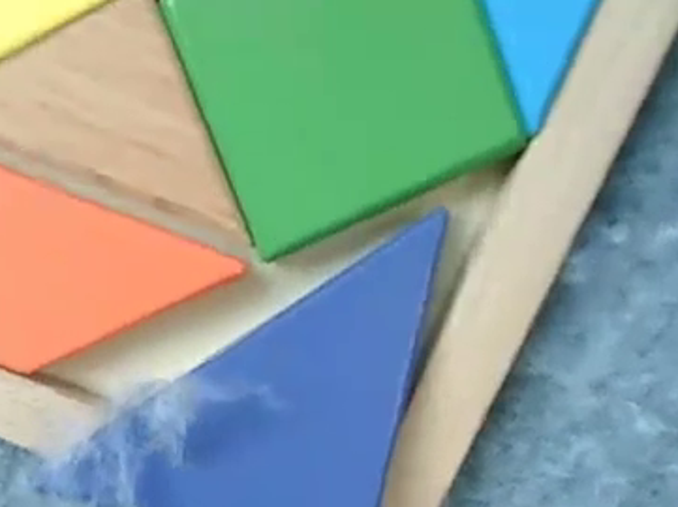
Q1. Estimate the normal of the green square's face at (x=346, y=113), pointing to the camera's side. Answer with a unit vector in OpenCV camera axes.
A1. x=0.12, y=0.04, z=-0.99

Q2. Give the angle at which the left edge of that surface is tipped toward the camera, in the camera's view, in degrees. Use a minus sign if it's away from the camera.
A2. 7

